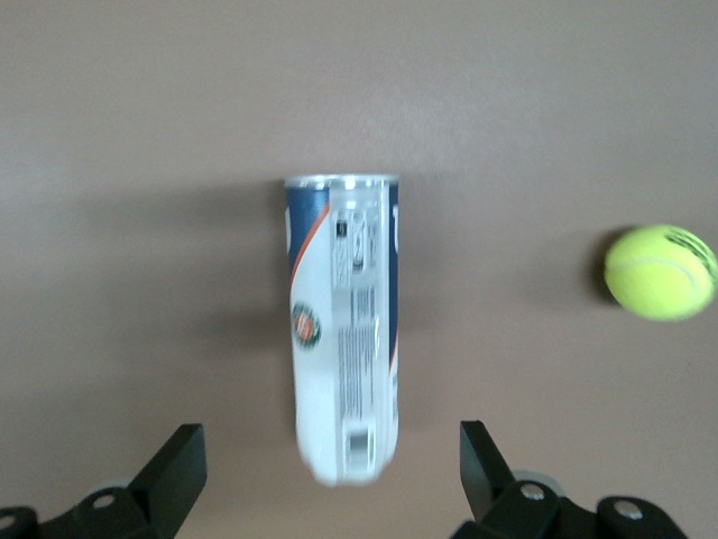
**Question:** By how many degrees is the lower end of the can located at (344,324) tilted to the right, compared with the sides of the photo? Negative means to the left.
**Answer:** 4

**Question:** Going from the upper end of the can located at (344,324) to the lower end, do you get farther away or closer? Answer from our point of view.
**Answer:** Farther away.

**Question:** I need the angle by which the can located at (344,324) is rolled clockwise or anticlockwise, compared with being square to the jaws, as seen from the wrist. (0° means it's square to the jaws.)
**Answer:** 2° anticlockwise.

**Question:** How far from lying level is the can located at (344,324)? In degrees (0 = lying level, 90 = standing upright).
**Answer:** 0°.

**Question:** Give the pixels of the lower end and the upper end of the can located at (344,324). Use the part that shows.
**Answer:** (354,484) and (334,174)

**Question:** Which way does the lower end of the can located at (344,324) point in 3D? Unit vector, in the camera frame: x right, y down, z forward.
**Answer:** [0.05, 0.97, 0.24]

